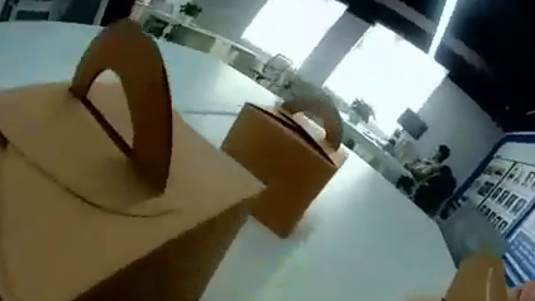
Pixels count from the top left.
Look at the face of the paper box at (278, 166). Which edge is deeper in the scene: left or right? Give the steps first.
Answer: Normal (right, down, forward): x=-0.37, y=0.11, z=-0.92
Result: Left.
